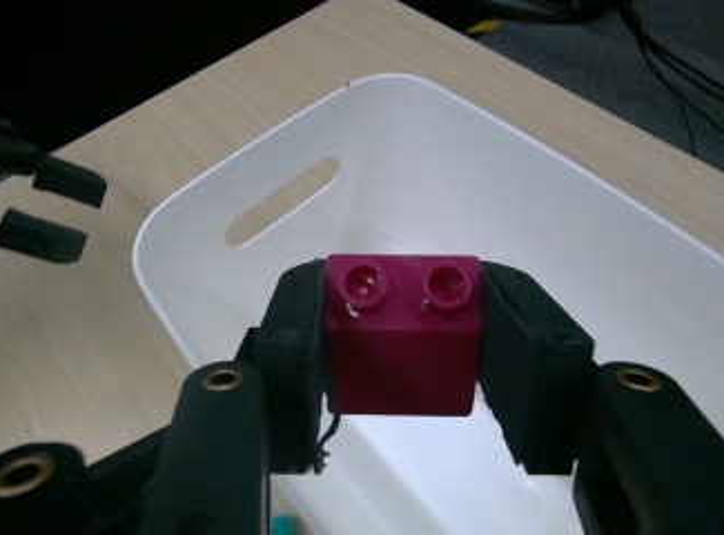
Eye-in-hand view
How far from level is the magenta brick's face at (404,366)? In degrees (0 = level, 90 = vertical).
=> 62°
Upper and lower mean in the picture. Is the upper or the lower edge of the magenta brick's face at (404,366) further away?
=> the lower edge
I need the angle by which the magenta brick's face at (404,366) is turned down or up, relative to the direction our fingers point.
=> down by 12°
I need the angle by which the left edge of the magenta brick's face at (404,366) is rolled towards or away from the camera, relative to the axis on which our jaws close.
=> away from the camera by 3°
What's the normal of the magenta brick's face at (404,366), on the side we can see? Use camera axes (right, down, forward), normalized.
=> (-0.04, 0.50, -0.86)
